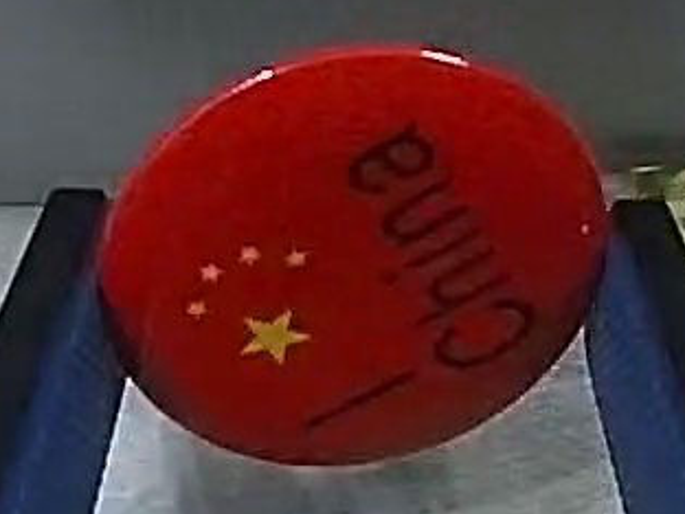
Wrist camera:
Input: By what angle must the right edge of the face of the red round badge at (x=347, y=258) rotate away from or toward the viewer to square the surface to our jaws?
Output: turn it 7° toward the viewer
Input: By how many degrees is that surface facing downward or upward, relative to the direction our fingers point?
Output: 3° down
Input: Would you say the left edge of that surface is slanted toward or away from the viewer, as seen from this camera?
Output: toward
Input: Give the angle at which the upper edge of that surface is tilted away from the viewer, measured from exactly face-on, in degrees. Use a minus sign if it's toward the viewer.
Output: -33
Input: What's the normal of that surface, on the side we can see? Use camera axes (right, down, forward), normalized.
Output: x=0.13, y=0.54, z=-0.83
